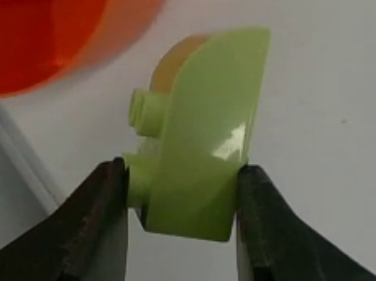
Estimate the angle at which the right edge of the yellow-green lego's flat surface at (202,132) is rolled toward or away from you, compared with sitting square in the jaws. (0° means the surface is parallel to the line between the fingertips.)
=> 10° away
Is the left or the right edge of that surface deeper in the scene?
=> right
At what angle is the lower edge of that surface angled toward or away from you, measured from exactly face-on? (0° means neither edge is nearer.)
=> 2° away
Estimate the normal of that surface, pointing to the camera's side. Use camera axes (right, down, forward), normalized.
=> x=0.14, y=0.05, z=-0.99
